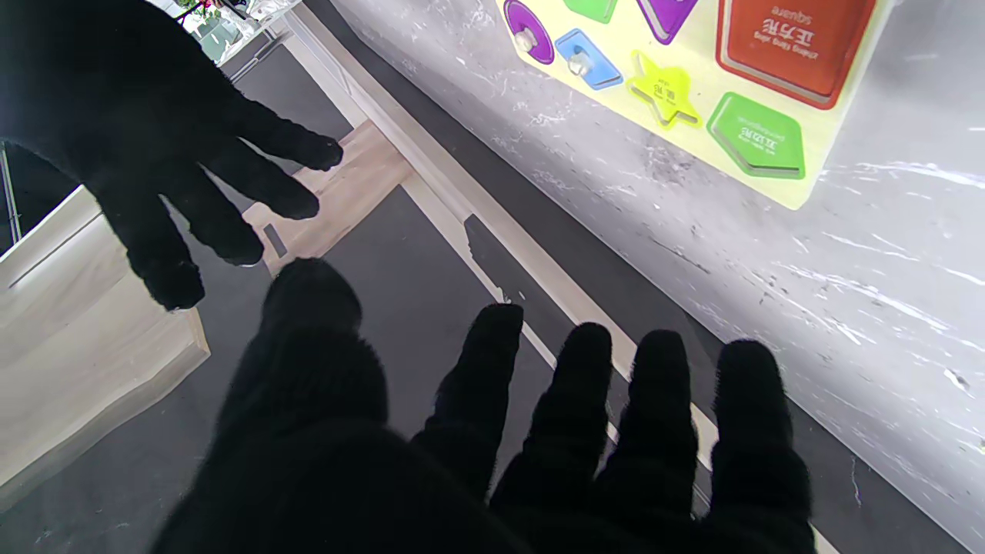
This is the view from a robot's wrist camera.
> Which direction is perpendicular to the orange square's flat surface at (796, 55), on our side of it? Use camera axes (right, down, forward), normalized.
(-0.72, 0.69, 0.00)
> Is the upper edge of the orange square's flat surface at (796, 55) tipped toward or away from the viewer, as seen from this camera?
Toward.
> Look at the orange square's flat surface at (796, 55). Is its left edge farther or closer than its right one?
Farther.
